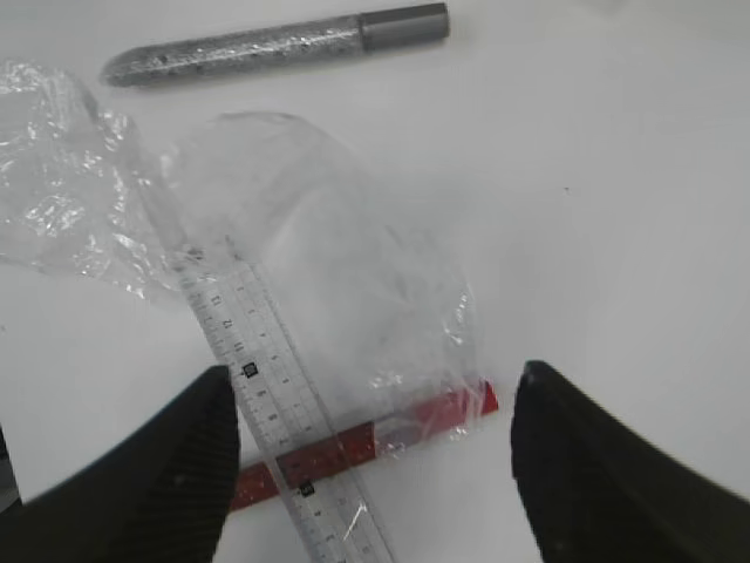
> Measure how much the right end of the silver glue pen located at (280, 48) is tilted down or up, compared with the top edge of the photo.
9° up
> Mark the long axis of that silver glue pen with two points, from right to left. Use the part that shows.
(449, 22) and (99, 75)
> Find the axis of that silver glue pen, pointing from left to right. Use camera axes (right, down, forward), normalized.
[0.98, -0.18, 0.05]
